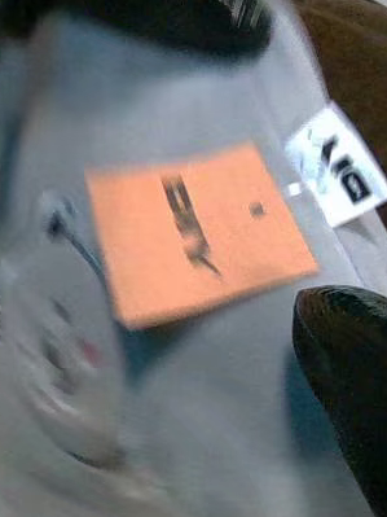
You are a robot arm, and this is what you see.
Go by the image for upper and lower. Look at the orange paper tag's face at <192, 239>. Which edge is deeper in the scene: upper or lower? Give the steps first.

Normal (right, down, forward): x=-0.03, y=-0.55, z=-0.83
Result: upper

